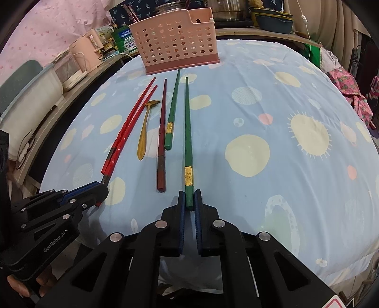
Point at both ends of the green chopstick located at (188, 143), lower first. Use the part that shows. (189, 210) and (186, 77)
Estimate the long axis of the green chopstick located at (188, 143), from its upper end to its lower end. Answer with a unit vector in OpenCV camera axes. [0.02, 0.80, -0.60]
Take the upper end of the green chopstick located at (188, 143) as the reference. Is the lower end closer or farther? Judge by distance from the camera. Closer.
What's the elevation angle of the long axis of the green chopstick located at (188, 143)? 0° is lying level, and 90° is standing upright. 1°.
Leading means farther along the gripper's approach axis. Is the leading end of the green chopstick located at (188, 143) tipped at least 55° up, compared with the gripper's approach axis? No.
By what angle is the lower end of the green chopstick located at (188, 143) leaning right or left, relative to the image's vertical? 1° right.
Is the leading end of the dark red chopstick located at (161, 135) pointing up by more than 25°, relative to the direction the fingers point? Yes.
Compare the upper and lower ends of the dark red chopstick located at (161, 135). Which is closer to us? The lower end.
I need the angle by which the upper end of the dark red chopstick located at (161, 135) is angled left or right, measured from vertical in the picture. 2° right.
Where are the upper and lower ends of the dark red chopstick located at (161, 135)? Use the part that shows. (165, 78) and (161, 192)
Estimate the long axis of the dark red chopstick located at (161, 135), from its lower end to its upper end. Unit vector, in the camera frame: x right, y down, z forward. [-0.10, -0.79, 0.60]
